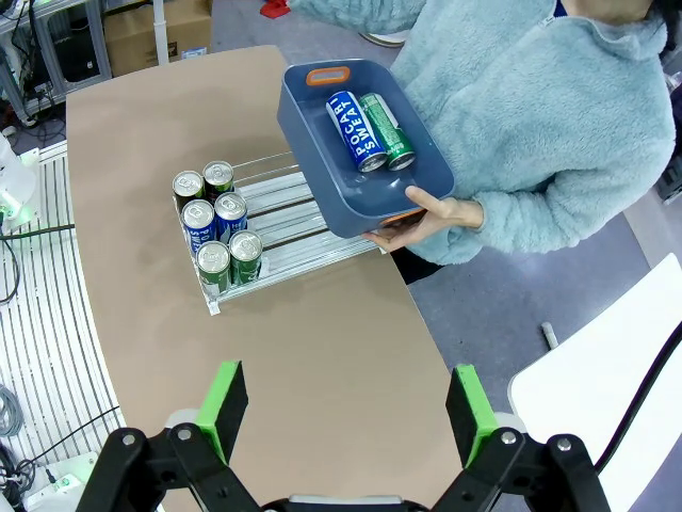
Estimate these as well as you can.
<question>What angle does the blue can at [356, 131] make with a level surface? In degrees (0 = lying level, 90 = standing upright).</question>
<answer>5°</answer>
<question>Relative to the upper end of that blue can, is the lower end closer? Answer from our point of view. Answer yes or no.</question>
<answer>yes</answer>
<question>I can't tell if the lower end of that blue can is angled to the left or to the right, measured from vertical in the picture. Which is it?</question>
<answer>right</answer>
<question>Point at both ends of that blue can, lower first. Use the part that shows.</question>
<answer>[375, 169] and [336, 93]</answer>
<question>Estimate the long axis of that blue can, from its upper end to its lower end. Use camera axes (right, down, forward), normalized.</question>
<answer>[0.39, 0.90, -0.18]</answer>
